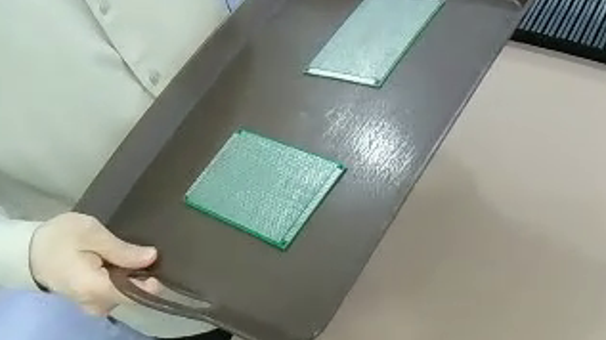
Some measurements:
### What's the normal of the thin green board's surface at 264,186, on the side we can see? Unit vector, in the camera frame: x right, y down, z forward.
x=-0.39, y=-0.62, z=-0.68

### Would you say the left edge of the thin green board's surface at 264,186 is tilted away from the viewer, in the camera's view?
yes

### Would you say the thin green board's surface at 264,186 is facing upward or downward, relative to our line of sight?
upward

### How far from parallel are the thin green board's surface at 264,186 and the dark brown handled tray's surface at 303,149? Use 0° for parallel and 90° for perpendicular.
0°

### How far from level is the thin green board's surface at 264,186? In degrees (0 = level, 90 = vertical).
7°

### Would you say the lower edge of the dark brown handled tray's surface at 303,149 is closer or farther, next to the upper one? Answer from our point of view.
closer

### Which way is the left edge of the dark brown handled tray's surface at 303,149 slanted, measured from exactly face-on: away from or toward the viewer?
away from the viewer

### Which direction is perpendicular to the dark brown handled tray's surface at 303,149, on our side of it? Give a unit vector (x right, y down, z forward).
x=-0.40, y=-0.61, z=-0.68

